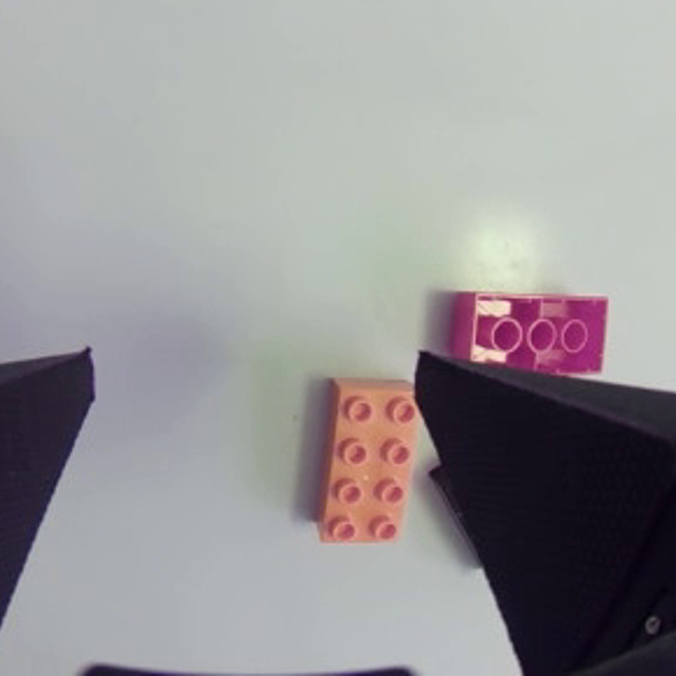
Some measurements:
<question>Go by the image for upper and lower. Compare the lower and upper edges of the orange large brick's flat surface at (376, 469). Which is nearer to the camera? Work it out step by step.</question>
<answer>Normal (right, down, forward): x=0.12, y=0.08, z=-0.99
Result: Upper</answer>
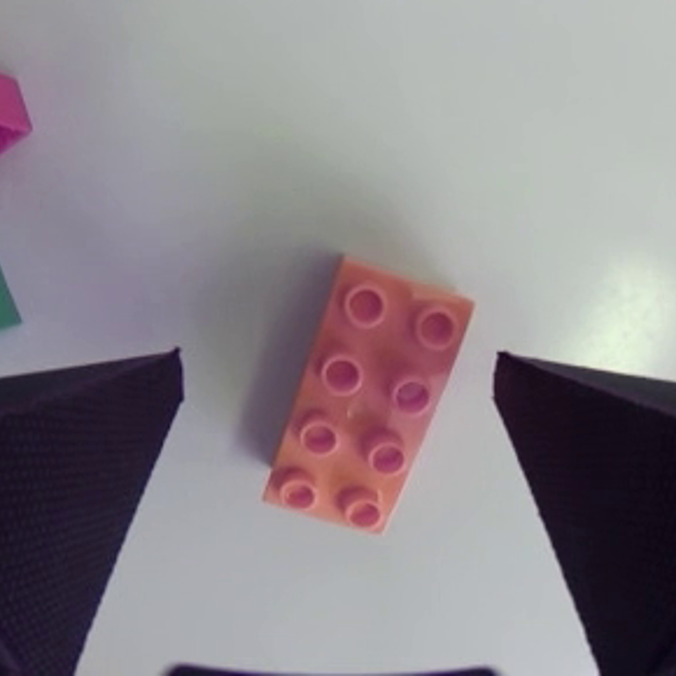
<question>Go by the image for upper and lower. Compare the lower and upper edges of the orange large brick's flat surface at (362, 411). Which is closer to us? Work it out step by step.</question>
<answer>Normal (right, down, forward): x=-0.06, y=0.22, z=-0.97
Result: Upper</answer>
